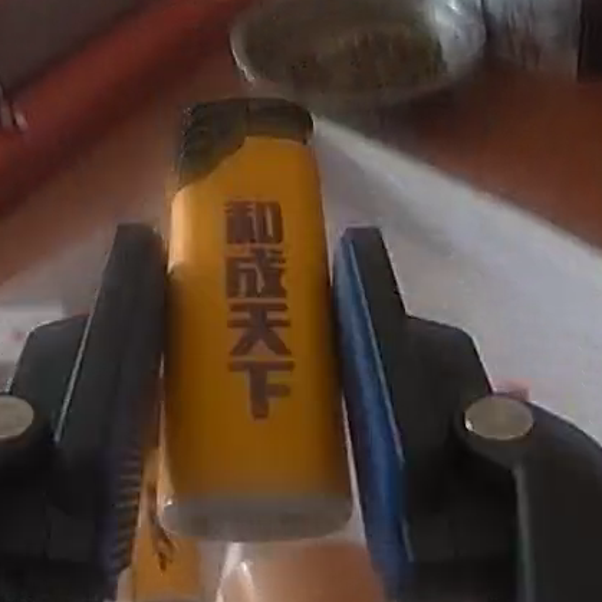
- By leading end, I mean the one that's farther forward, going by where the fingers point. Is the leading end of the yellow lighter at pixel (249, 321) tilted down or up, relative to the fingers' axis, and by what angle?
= up by 29°
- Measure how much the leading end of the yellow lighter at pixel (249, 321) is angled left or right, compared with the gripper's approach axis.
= left by 2°
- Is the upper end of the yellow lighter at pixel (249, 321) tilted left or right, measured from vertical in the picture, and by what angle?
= left by 2°
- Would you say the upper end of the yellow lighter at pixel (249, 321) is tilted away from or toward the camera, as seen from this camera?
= away from the camera
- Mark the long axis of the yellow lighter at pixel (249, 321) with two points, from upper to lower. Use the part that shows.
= (240, 99) and (258, 540)
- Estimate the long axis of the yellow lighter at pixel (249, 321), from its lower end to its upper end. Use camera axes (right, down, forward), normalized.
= x=-0.07, y=-0.88, z=0.46
